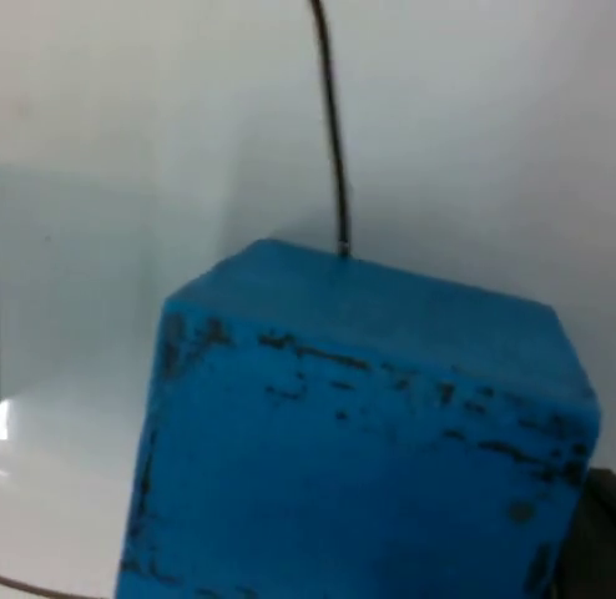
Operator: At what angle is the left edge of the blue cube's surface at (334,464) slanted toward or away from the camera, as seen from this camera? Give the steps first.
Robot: Normal (right, down, forward): (-0.13, 0.16, -0.98)
Result: away from the camera by 6 deg
